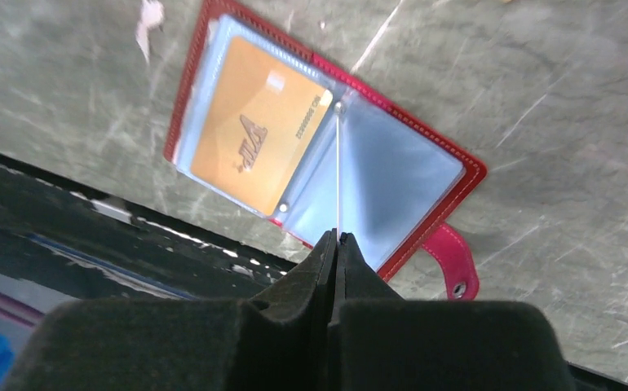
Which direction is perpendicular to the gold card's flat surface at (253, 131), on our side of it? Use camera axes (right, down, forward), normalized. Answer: (-0.27, 0.50, -0.82)
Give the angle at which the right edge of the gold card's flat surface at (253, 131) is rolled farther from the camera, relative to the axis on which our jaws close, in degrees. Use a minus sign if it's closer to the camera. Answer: -10
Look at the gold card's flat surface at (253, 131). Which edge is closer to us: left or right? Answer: The right edge.
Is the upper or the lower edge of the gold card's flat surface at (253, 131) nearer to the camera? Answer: The upper edge.
